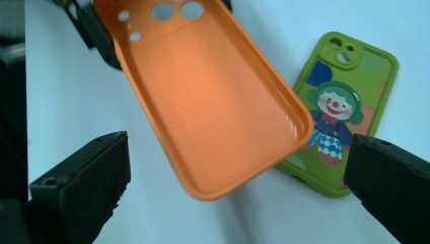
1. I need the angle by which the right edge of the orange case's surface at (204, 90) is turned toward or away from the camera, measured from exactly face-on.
Toward the camera by 4°
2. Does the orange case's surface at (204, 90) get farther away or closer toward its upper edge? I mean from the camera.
Farther away
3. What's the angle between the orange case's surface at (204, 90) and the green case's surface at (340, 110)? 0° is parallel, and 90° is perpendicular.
2°
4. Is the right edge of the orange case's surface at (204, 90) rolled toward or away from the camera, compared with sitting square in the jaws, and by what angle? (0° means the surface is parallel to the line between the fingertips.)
Toward the camera by 2°
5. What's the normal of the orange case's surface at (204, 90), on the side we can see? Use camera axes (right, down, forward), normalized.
[-0.02, -0.38, -0.92]
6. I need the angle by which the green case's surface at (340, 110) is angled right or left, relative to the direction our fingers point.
0°
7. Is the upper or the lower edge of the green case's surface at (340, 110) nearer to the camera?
The lower edge
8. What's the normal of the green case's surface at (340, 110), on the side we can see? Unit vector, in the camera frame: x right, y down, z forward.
[0.01, -0.38, -0.92]
